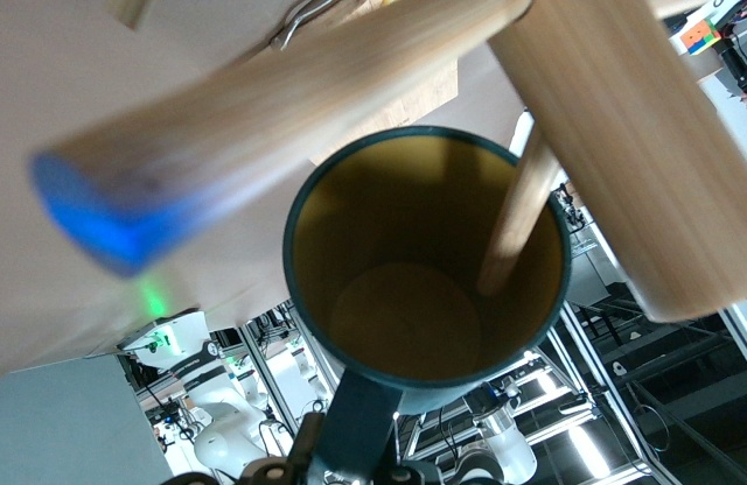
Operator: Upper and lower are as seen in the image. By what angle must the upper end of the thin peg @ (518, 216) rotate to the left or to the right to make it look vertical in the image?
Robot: turn it 22° to the left
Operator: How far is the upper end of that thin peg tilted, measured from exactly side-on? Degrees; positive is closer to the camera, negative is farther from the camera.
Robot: 54
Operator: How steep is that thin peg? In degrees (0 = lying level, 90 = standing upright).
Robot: 20°
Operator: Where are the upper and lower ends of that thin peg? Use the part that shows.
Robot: (554, 129) and (485, 295)
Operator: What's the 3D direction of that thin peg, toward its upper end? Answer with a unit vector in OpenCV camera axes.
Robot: (-0.04, -0.54, -0.84)
